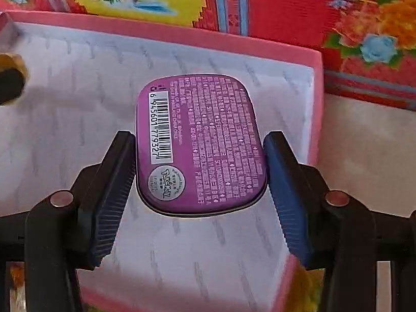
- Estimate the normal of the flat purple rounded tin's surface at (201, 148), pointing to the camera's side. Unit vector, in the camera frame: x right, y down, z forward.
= x=0.00, y=-0.33, z=-0.94
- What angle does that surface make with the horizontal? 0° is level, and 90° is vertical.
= 5°
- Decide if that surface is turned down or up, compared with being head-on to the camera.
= up
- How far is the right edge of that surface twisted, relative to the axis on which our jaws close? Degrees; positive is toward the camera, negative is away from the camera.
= 1
